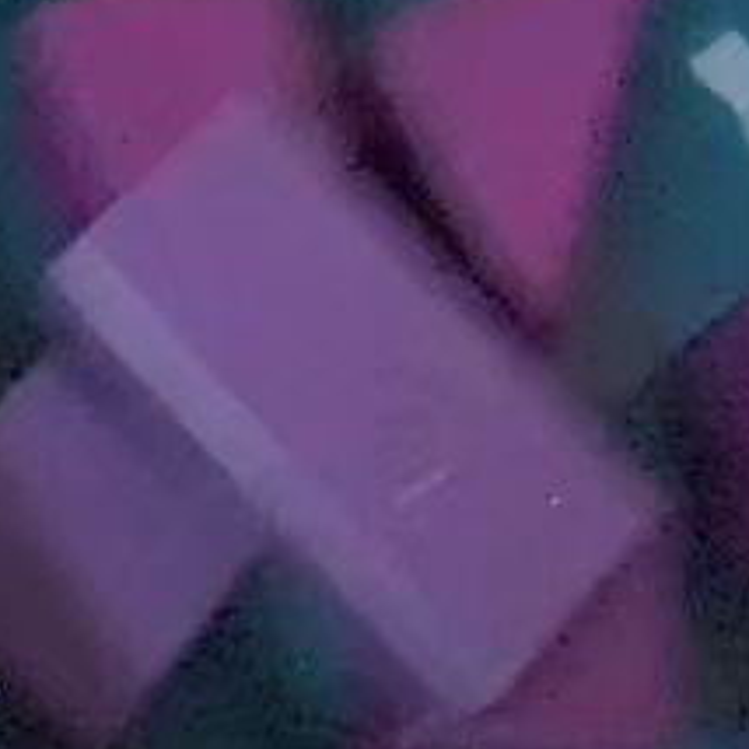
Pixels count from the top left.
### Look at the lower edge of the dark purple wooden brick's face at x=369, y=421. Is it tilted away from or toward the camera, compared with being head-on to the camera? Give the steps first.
Normal (right, down, forward): (0.24, -0.27, -0.93)
Result: toward the camera

